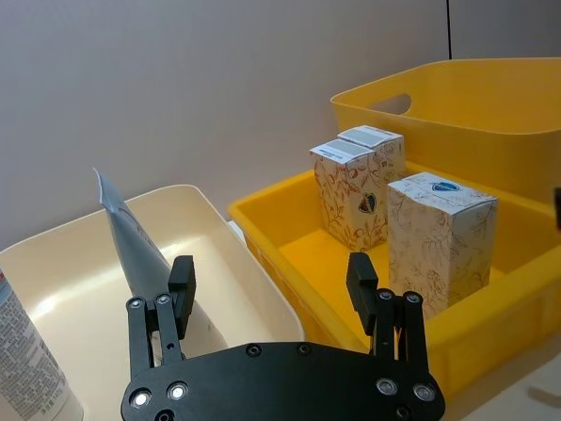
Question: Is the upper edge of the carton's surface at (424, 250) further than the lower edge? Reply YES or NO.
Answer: NO

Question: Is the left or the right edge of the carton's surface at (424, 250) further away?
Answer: left

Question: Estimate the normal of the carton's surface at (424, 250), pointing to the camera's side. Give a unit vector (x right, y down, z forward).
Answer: (-0.92, 0.30, -0.27)

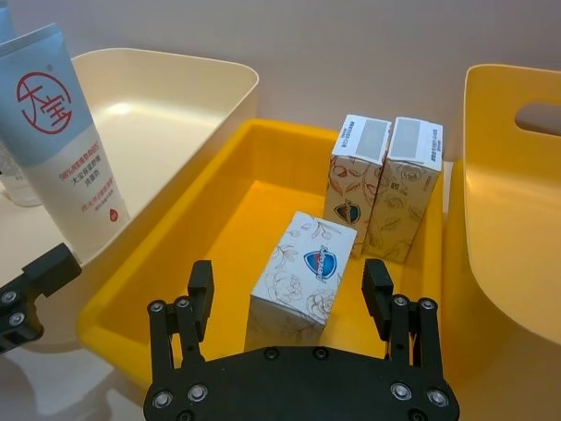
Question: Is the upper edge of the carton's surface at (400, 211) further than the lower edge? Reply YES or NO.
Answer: NO

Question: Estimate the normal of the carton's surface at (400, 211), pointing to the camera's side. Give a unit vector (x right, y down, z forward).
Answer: (-0.33, 0.66, -0.68)

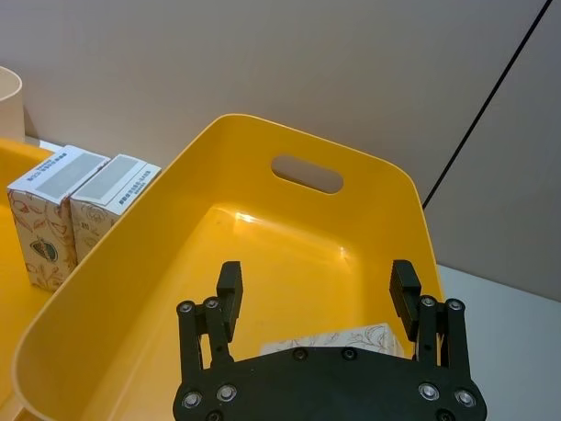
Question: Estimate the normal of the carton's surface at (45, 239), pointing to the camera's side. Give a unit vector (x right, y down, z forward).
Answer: (-0.17, 0.59, -0.79)

